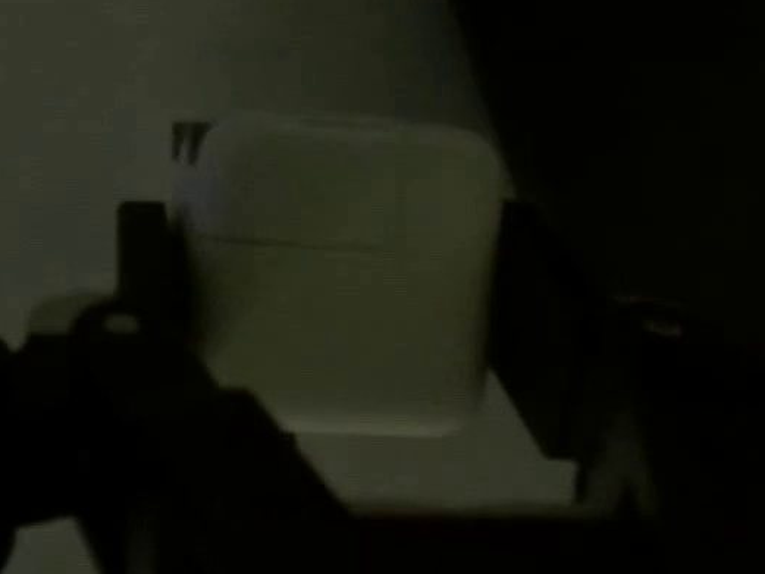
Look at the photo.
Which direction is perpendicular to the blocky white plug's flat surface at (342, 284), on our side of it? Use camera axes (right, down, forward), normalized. x=0.23, y=0.19, z=-0.95
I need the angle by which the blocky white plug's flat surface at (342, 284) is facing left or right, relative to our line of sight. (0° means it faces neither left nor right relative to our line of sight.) Right by 12 deg
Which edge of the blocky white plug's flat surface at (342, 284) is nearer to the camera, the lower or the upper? The upper edge
